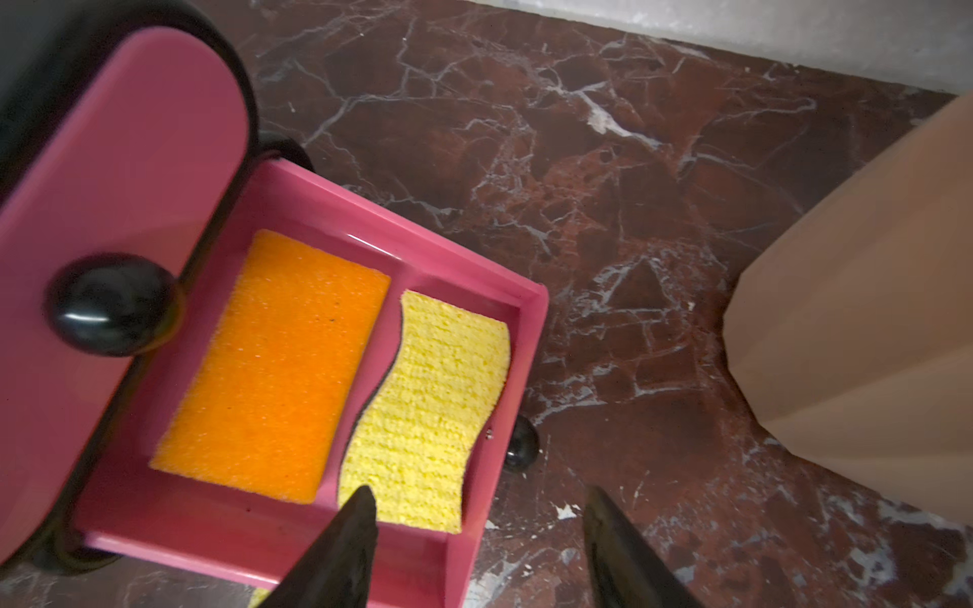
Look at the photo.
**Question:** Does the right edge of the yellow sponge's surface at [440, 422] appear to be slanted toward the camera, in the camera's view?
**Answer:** no

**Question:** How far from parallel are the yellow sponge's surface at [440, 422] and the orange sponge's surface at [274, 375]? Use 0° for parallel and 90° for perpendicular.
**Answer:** 3°

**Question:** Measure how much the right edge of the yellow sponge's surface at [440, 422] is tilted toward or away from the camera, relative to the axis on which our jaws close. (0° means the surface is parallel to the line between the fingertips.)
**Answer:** 15° away

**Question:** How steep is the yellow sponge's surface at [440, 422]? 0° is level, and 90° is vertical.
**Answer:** 17°

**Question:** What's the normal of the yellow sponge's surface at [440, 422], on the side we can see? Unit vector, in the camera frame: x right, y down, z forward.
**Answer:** (0.28, -0.18, -0.94)

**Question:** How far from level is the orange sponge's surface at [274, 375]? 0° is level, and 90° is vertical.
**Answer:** 20°

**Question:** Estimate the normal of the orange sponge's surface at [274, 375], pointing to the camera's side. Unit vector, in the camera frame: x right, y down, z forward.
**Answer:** (0.32, -0.14, -0.94)

